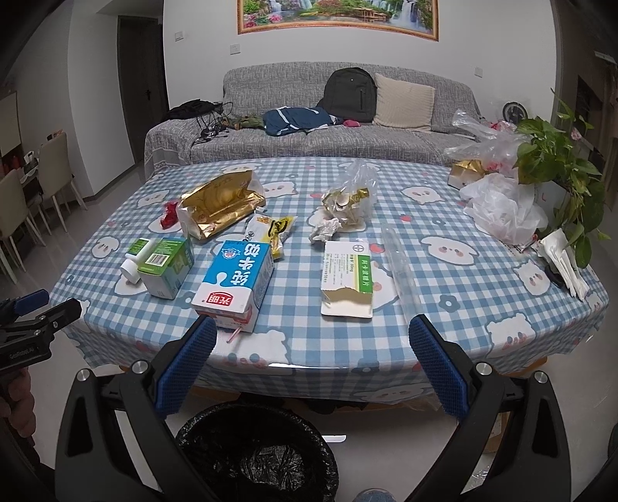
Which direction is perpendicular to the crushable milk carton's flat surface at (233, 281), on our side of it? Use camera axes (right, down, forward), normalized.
(-0.02, -0.75, -0.66)
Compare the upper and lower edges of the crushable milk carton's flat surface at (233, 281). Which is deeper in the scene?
the upper edge
